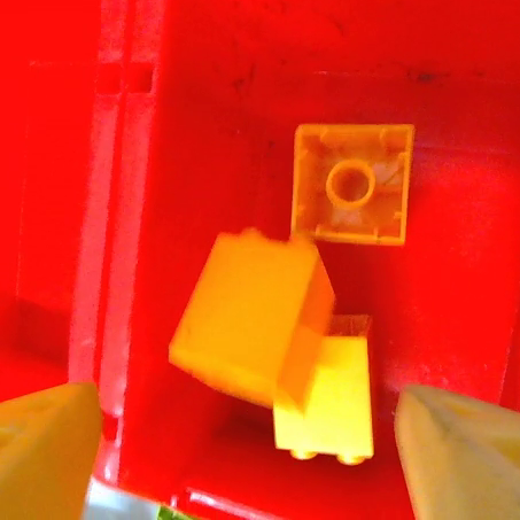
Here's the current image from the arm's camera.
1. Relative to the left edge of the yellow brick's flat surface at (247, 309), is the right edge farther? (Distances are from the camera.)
No.
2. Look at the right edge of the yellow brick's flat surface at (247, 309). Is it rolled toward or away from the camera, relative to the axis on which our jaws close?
Toward.
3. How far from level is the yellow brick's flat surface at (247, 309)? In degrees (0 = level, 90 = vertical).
32 degrees.
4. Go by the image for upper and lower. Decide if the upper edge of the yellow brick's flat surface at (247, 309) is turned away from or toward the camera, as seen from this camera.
Away.
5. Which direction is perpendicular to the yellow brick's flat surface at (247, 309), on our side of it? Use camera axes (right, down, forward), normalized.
x=-0.19, y=-0.41, z=-0.89
